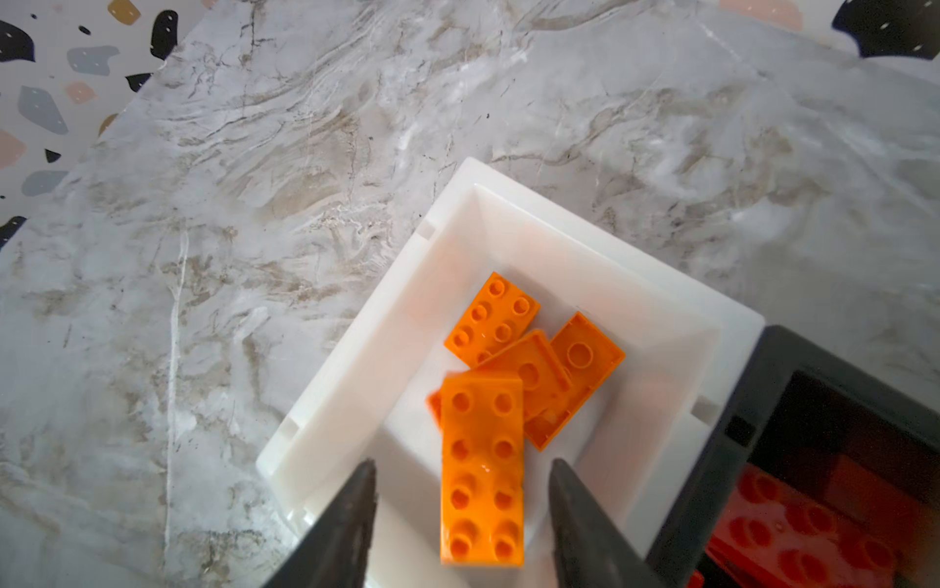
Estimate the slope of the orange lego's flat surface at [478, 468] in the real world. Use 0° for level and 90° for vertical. 8 degrees
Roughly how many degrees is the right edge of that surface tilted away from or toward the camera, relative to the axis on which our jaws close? 4 degrees toward
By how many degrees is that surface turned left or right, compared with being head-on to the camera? 1 degree left
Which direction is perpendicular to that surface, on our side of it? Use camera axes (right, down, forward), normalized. (-0.05, -0.15, -0.99)
